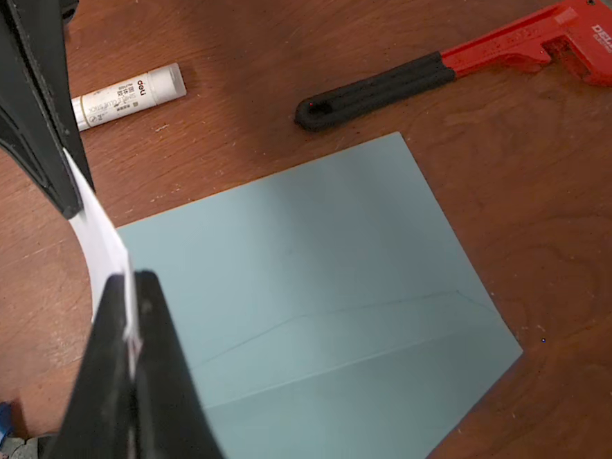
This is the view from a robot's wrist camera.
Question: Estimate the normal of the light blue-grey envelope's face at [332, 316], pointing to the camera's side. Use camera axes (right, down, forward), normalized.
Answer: [0.09, -0.14, -0.99]

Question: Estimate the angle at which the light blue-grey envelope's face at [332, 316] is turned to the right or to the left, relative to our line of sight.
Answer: 7° right

